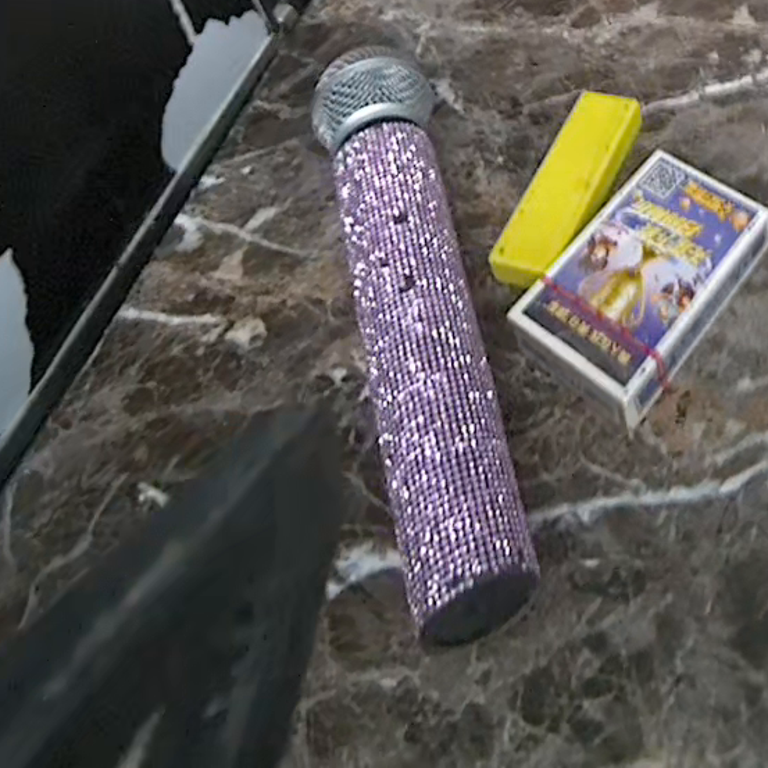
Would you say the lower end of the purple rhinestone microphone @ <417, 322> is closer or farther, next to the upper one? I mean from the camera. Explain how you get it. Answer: Ends: lower <482, 635>; upper <361, 50>
Axis, upper to lower (right, down, forward): [0.21, 0.80, -0.57]
Result: Closer
